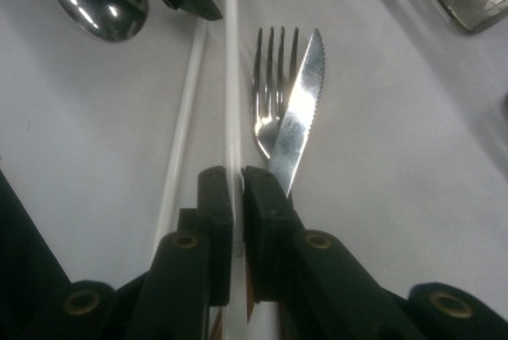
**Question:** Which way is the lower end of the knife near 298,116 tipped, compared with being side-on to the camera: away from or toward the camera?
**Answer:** Toward the camera

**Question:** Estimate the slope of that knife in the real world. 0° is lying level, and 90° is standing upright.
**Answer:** 1 degree

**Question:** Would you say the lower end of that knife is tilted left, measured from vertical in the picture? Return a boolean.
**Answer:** True

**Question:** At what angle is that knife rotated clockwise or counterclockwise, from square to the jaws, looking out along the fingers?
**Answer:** Clockwise by 19 degrees

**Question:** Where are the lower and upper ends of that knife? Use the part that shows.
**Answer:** 275,191 and 323,31

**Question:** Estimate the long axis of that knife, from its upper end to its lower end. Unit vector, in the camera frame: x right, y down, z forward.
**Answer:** [-0.29, 0.95, -0.11]

